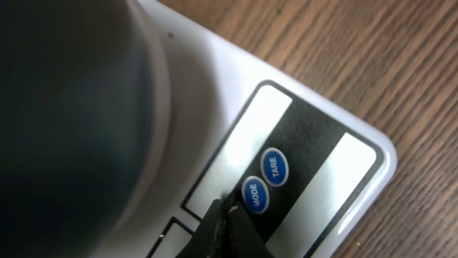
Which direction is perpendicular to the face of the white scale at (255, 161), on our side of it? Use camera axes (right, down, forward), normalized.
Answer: (-0.23, -0.02, -0.97)
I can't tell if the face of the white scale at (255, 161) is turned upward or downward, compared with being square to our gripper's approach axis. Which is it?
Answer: up
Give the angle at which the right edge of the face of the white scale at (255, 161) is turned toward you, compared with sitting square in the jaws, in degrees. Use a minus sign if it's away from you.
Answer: 13
